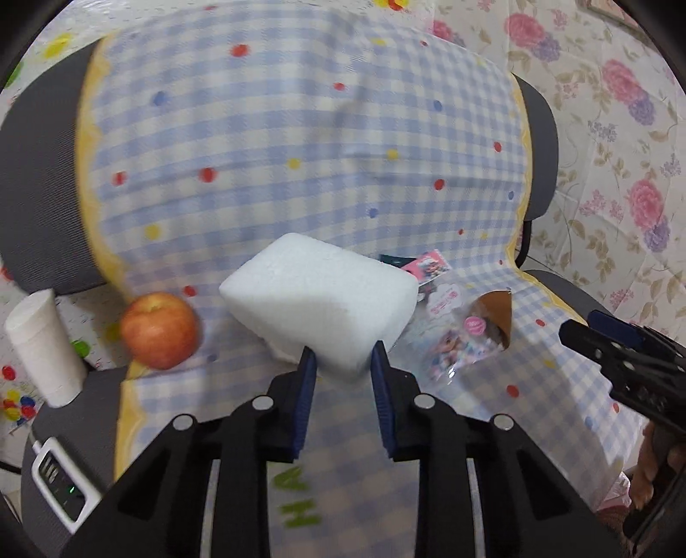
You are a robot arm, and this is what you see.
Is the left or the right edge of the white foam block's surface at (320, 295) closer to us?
right

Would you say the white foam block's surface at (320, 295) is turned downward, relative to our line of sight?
no

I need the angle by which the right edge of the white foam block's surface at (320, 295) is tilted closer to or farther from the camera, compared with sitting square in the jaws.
6 degrees closer

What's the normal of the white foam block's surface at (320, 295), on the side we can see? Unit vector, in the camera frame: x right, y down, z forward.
x=-0.08, y=-0.74, z=-0.67

